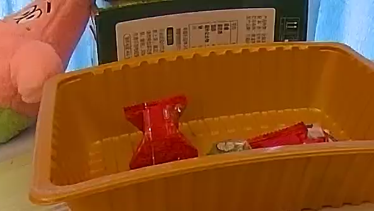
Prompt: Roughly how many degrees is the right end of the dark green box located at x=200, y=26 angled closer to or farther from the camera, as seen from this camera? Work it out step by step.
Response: Ends: right x=307, y=27; left x=94, y=38
Axis, left to right (right, down, forward): x=0.98, y=-0.07, z=0.21
Result: 14 degrees farther from the camera

